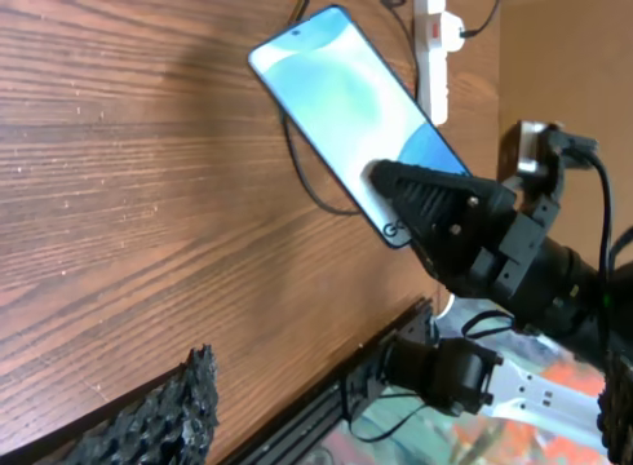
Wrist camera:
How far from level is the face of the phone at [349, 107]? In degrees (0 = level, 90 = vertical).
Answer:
53 degrees
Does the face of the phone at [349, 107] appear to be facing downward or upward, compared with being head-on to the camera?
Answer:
up
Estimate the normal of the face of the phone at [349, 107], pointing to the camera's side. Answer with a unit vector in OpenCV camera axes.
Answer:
[-0.04, -0.13, -0.99]
